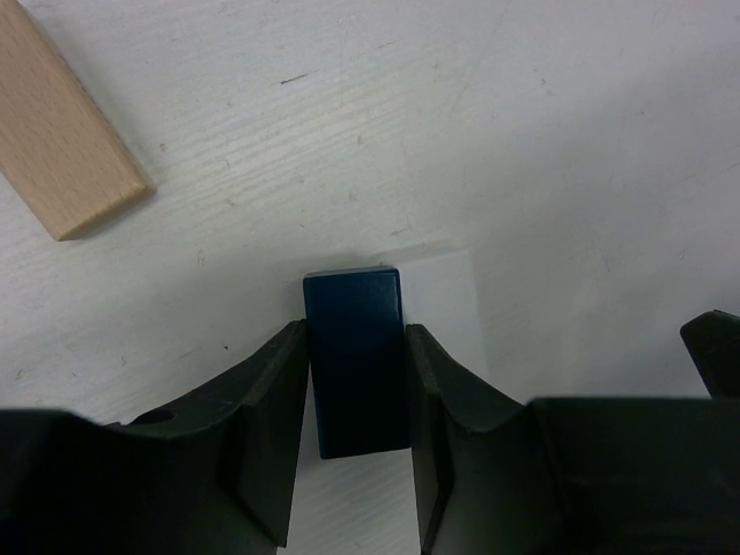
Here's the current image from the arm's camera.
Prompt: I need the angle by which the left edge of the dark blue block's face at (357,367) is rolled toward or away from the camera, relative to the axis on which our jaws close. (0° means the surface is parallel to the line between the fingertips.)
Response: toward by 5°

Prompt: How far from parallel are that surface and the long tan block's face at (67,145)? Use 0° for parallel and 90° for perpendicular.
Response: 9°

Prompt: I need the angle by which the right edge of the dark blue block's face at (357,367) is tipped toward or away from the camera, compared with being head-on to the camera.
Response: away by 3°

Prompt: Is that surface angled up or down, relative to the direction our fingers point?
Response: up

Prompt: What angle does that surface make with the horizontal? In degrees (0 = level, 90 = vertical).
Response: 10°

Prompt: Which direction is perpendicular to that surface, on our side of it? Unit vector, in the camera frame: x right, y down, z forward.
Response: x=0.08, y=0.04, z=-1.00

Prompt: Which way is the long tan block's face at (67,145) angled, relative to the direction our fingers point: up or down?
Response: up

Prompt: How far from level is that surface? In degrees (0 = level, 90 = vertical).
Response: 2°

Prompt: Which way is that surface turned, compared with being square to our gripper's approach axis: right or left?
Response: right

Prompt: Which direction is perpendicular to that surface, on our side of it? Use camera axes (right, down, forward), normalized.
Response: x=0.24, y=0.09, z=-0.97

